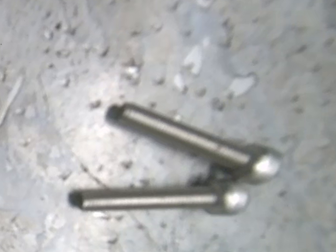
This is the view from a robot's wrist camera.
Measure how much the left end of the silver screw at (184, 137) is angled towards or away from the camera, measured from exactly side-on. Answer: Towards by 31°.
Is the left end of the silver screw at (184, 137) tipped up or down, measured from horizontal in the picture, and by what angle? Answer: Up by 21°.
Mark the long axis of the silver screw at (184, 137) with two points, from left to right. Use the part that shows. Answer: (110, 107) and (276, 173)
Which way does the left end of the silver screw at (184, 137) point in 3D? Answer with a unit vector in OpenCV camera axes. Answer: (-0.78, -0.40, -0.47)
